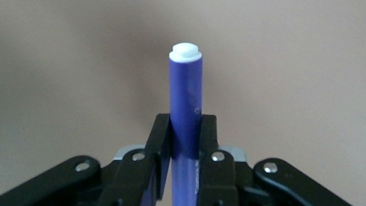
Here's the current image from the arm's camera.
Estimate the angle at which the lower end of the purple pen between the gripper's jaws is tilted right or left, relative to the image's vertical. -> left by 1°
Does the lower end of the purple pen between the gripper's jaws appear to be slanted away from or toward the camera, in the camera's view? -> away
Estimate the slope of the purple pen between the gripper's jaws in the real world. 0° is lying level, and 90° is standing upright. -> 1°
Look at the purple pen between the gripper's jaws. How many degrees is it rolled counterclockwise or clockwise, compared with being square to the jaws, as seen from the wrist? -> clockwise by 3°
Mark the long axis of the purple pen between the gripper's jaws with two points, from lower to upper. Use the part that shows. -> x=184, y=205 and x=187, y=43
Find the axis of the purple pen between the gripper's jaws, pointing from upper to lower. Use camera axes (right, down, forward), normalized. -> x=-0.01, y=0.92, z=0.39
